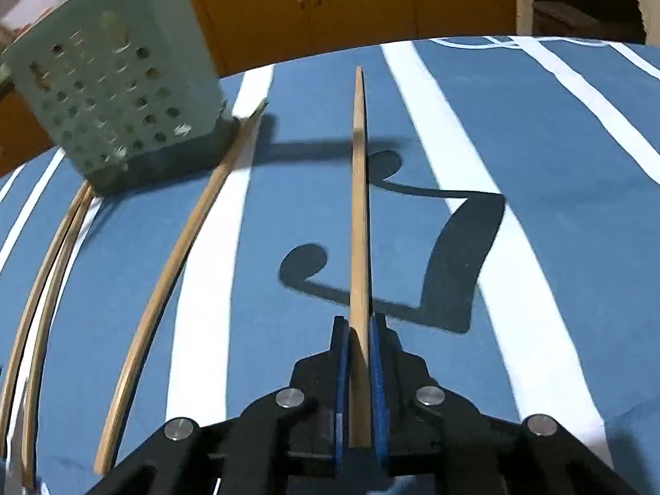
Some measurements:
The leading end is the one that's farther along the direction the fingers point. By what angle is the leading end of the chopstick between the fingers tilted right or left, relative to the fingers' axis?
0 deg

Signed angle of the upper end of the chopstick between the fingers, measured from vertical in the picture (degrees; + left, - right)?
0

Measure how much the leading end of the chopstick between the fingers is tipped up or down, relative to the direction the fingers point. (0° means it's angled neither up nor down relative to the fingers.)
up by 33 deg

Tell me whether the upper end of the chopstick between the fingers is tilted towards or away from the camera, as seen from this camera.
away

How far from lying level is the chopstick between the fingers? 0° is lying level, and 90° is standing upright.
2 deg

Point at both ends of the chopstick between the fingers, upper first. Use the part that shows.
(359, 66) and (361, 447)

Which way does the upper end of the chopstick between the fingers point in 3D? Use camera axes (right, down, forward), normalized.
(0.05, -0.76, 0.65)

